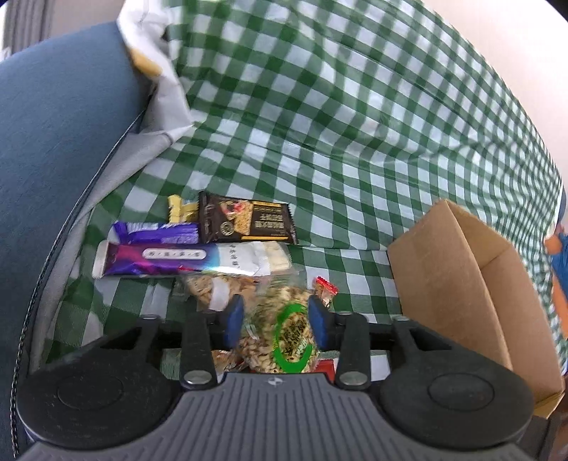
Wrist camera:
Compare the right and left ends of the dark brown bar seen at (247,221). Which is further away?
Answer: right
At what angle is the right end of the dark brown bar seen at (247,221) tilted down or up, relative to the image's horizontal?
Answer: 3° down
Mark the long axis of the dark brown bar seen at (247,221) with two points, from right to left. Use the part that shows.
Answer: (298,224) and (195,218)
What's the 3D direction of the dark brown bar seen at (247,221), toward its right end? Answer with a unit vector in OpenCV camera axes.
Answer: (0.79, 0.04, 0.62)
